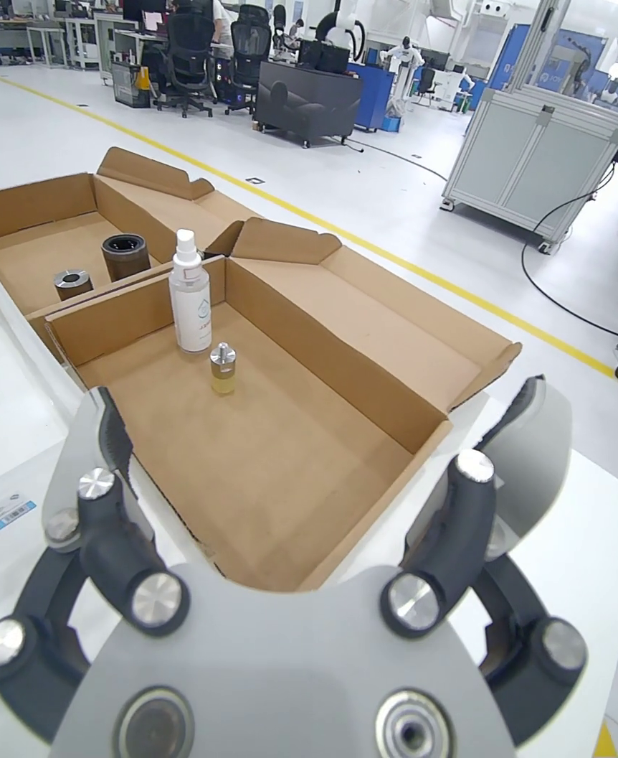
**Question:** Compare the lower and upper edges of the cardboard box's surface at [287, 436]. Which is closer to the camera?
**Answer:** Lower

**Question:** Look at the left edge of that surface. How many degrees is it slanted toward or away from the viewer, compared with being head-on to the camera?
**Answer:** Toward by 7 degrees

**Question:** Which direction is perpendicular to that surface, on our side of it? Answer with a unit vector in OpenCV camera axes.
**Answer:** [0.15, -0.65, -0.74]

